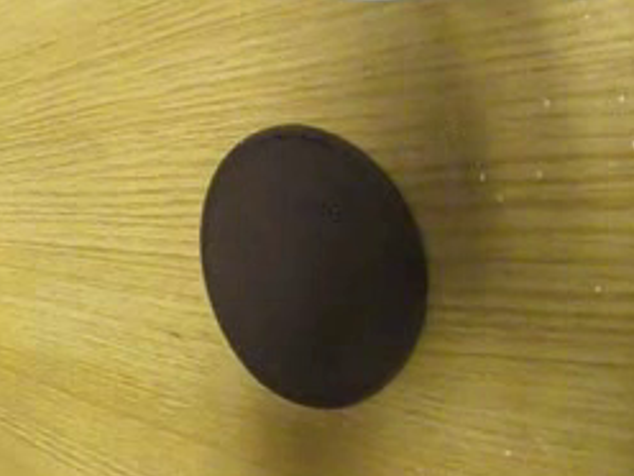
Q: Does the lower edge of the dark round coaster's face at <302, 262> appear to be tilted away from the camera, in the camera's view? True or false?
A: true
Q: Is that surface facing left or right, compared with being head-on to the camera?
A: left
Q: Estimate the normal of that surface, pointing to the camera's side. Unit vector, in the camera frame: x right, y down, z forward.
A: [-0.61, 0.22, -0.76]
